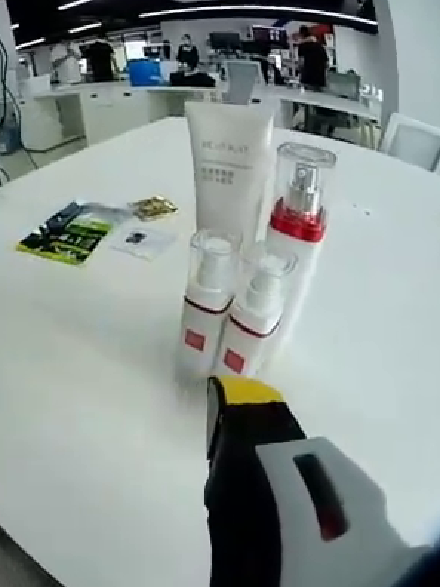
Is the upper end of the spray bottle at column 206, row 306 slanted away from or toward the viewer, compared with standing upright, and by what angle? away by 5 degrees
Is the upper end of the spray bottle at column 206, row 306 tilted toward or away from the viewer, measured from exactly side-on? toward
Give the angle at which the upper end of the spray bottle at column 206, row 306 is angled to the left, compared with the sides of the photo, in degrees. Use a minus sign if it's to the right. -13
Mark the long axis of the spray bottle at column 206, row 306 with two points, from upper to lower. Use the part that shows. column 220, row 231 and column 186, row 378
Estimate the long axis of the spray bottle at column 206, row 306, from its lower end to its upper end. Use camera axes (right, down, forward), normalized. (0.19, -0.80, -0.57)
